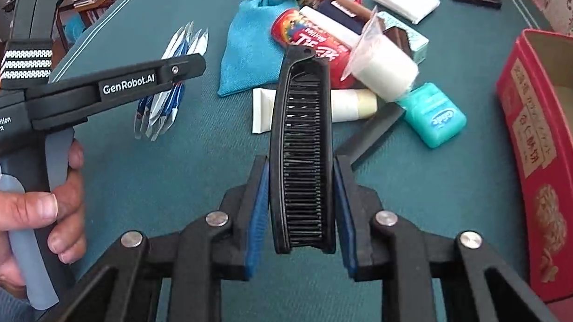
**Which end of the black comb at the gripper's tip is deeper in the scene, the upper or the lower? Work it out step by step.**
Ends: upper (x=301, y=44); lower (x=303, y=254)
Axis, lower to upper (right, down, forward): (0.02, -0.95, 0.31)
Result: Upper

